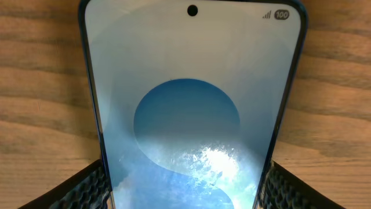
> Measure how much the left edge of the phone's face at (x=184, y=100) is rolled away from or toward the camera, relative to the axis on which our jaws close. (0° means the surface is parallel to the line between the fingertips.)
0°
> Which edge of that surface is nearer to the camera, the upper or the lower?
upper
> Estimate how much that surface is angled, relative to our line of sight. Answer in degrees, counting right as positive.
-1
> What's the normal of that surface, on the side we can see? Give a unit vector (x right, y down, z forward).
(-0.02, 0.37, -0.93)
